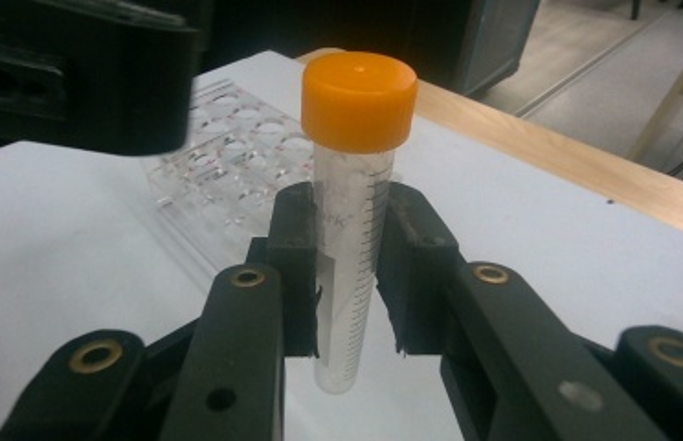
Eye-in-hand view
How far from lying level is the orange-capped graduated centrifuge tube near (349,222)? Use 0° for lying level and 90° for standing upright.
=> 87°
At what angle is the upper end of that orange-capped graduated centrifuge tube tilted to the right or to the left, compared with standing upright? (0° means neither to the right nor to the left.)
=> 0°
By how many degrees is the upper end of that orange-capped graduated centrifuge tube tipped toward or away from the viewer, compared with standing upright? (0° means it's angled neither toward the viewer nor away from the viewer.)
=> away by 3°
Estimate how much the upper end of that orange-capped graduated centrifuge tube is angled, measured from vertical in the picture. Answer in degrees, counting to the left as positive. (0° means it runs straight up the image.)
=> -4
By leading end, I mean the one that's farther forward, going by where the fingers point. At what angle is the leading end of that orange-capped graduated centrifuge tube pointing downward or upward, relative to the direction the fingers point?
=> down by 66°
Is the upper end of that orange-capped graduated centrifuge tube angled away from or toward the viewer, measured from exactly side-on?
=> toward
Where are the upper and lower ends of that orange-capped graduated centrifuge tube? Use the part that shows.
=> (360,52) and (337,393)
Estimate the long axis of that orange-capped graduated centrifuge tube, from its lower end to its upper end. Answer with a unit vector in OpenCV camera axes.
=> [0.04, -0.74, -0.67]
